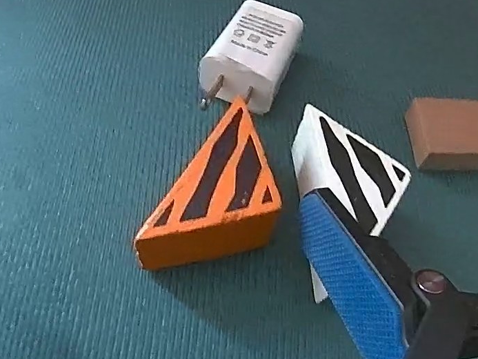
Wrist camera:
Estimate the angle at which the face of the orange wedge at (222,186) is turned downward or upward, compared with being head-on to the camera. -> up by 34 degrees
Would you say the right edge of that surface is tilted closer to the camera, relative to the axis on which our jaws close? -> yep
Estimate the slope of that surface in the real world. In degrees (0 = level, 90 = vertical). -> 8 degrees
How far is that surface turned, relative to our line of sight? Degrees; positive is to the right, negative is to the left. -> 0
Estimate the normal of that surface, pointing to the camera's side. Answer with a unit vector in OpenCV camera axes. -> [0.02, -0.57, -0.82]
